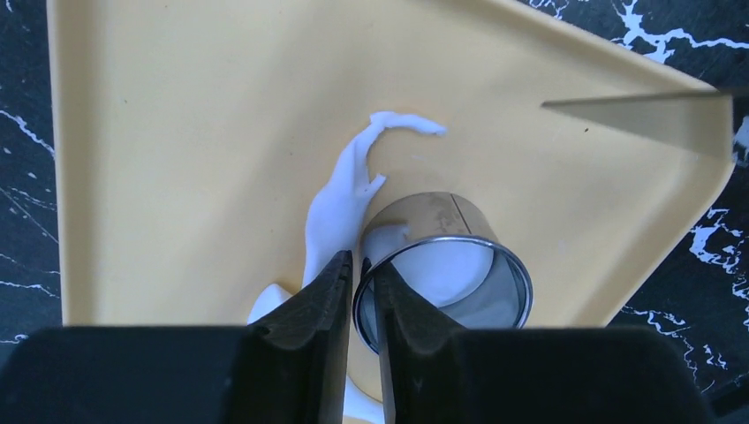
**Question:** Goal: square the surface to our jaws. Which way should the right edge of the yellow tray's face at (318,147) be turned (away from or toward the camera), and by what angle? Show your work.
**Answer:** Normal (right, down, forward): x=0.04, y=0.47, z=-0.88
Line between the fingertips: x=1.00, y=0.00, z=0.02
Result: turn it 1 degree toward the camera

